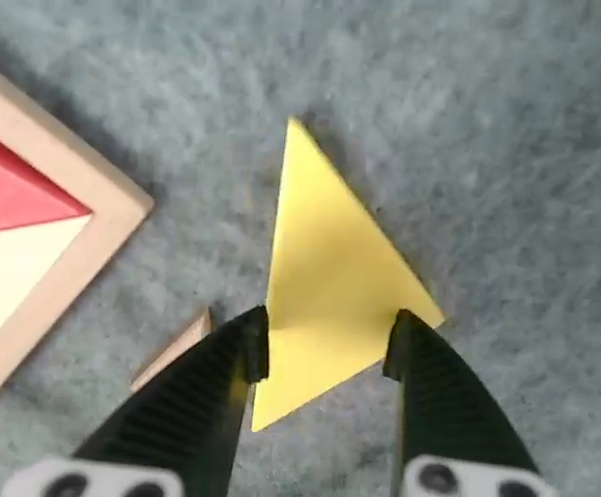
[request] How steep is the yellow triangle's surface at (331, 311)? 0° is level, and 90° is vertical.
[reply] 3°
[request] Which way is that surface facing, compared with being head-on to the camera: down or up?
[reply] down
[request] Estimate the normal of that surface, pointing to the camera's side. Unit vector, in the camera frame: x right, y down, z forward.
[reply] x=0.04, y=0.42, z=-0.91
